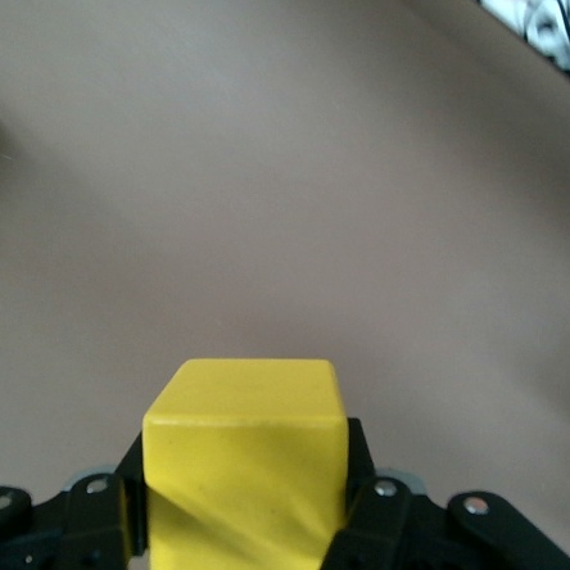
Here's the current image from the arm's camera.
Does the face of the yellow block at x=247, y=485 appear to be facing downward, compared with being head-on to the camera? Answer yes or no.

Yes.

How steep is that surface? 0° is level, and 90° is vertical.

2 deg.

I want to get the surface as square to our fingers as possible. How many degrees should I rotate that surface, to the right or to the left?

Turn it 2 deg right.

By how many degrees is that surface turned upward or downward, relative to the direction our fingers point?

3 deg up.

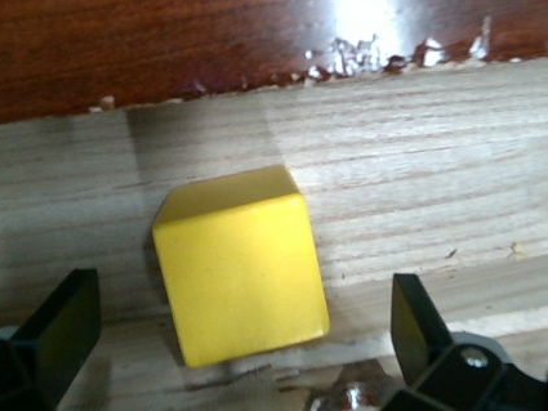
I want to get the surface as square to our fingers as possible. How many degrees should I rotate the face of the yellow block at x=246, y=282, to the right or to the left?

Turn it 6 deg left.

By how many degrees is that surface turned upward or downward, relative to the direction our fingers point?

4 deg up.

